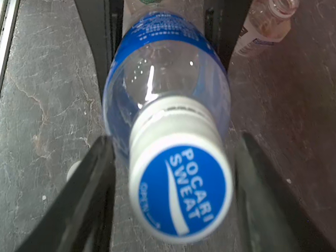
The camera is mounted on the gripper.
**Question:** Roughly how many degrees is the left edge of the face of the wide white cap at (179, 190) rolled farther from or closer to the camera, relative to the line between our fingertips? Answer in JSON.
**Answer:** {"direction": "closer", "degrees": 3}

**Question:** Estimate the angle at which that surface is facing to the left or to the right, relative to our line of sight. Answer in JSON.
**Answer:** {"direction": "right", "degrees": 5}

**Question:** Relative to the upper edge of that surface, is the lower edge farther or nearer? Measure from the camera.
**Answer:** Farther

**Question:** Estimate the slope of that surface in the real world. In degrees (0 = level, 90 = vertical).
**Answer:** 31°

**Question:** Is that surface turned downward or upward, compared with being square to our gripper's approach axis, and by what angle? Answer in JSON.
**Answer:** {"direction": "up", "degrees": 24}

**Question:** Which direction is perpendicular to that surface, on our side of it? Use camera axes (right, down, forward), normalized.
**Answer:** (0.03, 0.45, -0.89)

